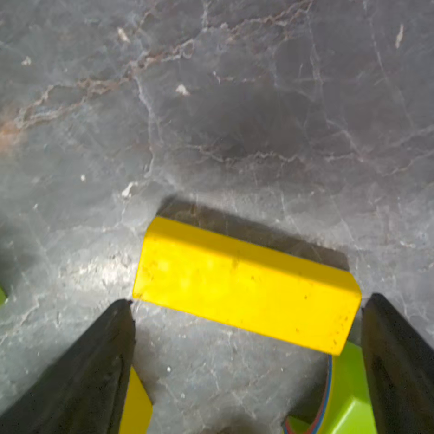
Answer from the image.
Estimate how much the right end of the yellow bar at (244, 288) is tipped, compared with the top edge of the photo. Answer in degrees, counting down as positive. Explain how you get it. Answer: Ends: right (358, 322); left (138, 256)
Result: 17
